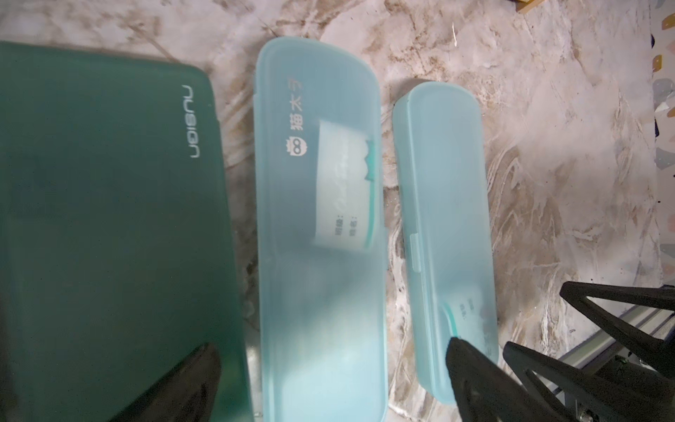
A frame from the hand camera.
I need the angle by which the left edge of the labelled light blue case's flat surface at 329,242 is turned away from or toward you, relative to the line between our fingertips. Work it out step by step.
Normal (right, down, forward): x=0.44, y=-0.03, z=-0.90
Line between the fingertips: x=1.00, y=0.00, z=0.01
Result: 25 degrees toward
